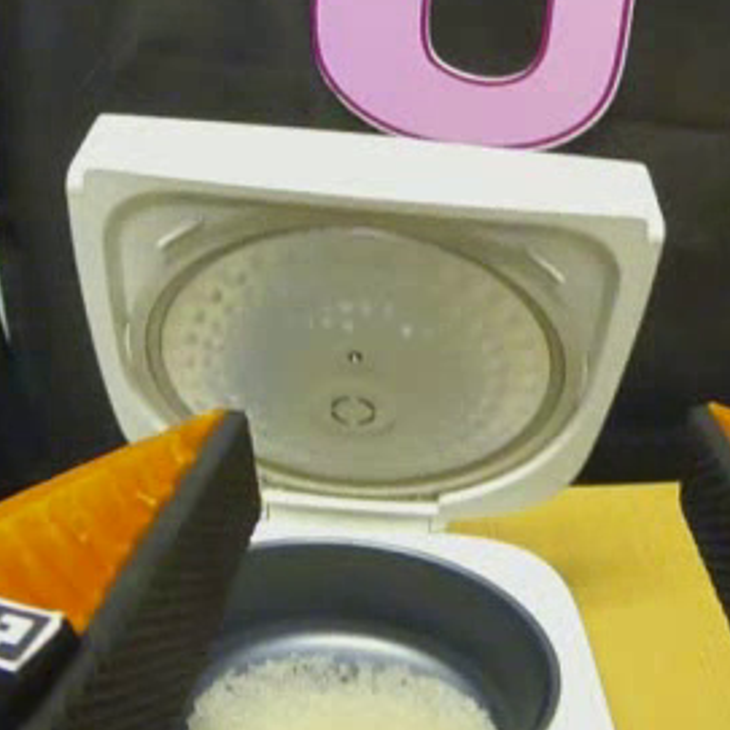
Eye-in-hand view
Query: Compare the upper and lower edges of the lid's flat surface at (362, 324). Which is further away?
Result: the lower edge
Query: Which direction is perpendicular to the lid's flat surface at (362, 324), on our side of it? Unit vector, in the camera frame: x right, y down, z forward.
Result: [-0.07, 0.72, -0.69]
